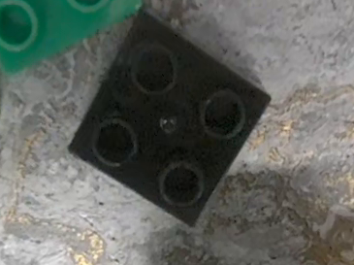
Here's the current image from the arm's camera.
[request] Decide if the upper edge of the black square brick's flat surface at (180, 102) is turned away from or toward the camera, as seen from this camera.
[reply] Toward the camera
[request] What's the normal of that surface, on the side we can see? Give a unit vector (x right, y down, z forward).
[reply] x=-0.05, y=0.22, z=-0.97
